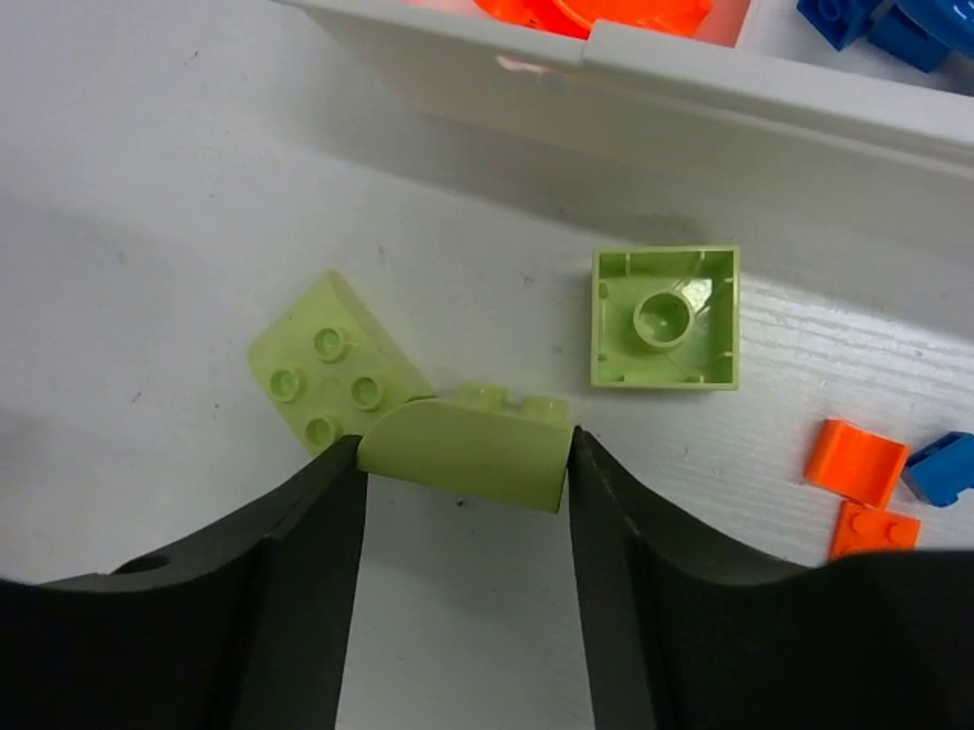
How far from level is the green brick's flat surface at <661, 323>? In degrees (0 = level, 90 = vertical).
3 degrees

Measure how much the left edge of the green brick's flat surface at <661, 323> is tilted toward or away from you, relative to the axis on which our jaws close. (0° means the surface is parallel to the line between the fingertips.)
9 degrees away

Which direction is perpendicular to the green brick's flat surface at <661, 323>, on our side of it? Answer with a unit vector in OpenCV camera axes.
(-0.17, -0.05, -0.98)

